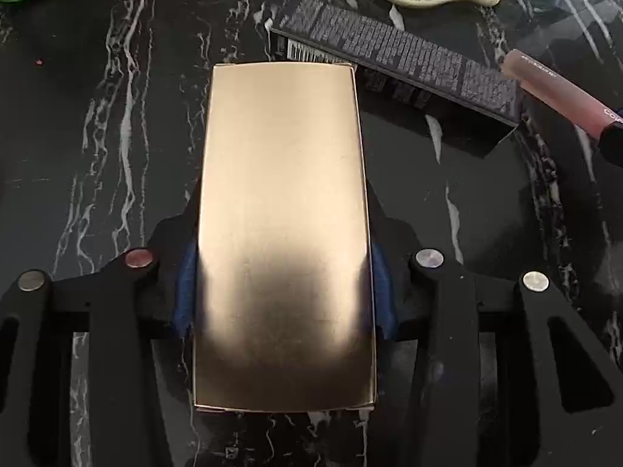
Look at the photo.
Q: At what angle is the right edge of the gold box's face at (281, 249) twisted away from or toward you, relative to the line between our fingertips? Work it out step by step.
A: Normal (right, down, forward): (0.09, -0.17, -0.98)
Line between the fingertips: (1.00, -0.02, 0.10)
Result: 0 deg
